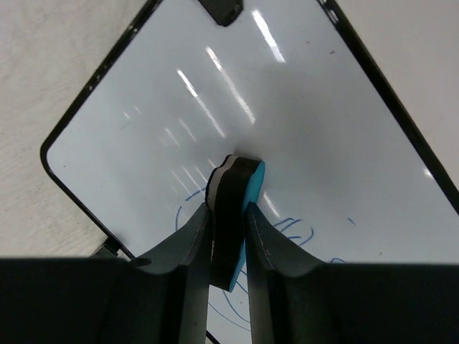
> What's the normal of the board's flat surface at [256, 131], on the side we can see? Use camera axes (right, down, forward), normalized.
x=-0.28, y=0.44, z=-0.85
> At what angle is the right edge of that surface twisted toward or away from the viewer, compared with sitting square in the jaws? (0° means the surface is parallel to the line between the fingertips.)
Toward by 16°.
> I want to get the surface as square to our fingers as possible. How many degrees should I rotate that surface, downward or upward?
Turn it down by 23°.
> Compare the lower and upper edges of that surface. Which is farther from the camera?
Lower.
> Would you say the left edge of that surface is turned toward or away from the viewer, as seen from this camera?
Away.
